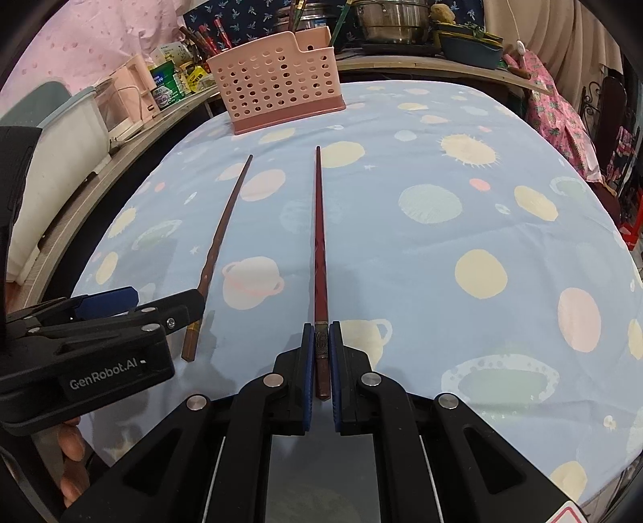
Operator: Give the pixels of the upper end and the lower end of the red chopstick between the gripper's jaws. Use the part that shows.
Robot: column 317, row 146 and column 323, row 400
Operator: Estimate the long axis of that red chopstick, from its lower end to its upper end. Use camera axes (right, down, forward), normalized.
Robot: x=-0.02, y=-0.77, z=0.63
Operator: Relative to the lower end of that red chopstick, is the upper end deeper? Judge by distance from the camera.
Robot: Yes.
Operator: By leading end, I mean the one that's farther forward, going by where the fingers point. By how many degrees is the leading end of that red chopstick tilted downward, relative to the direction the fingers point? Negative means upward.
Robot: -38
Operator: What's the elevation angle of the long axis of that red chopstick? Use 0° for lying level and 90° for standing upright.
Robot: 1°.
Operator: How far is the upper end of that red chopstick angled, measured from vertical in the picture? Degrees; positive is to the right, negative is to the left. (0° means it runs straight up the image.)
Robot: -1
